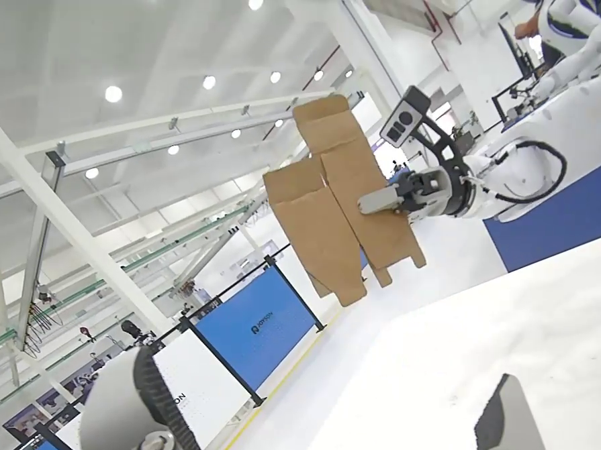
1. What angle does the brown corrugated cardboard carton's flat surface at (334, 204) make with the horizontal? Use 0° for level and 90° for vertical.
79°
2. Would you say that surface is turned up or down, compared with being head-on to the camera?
Up
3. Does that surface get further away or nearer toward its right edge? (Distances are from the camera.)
Further away
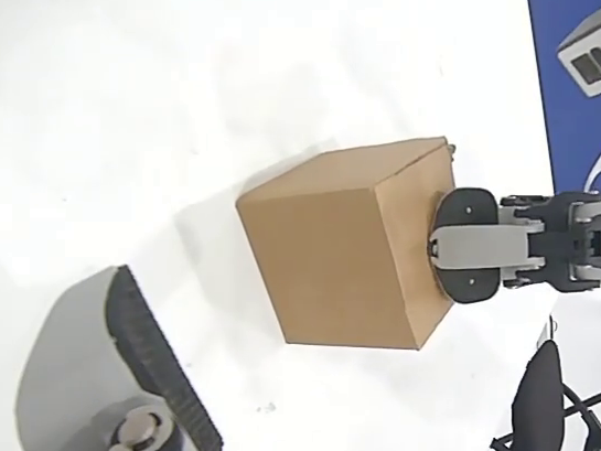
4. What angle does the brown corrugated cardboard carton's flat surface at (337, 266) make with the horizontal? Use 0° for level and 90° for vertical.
88°
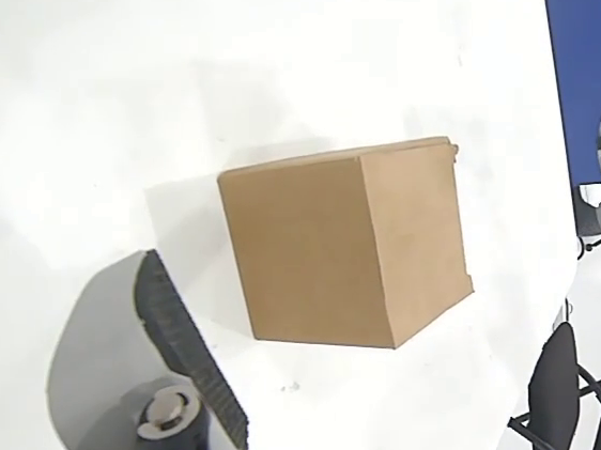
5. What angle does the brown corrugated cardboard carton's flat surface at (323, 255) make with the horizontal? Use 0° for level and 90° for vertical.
85°
